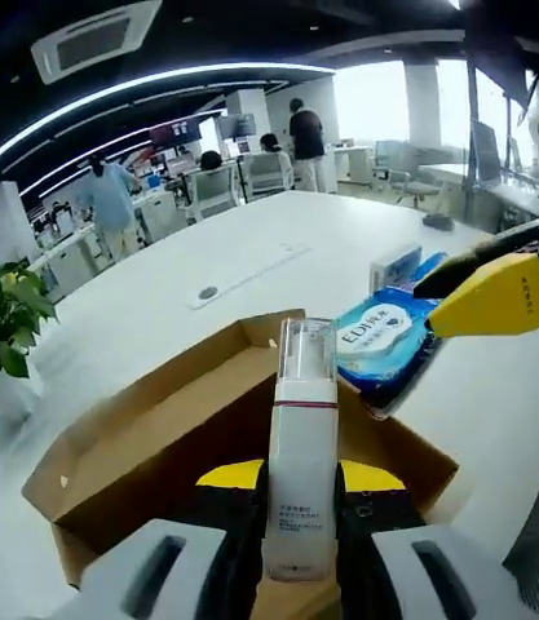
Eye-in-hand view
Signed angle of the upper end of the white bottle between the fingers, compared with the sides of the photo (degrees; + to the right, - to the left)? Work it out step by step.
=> Ends: upper (x=311, y=318); lower (x=294, y=582)
Result: 4
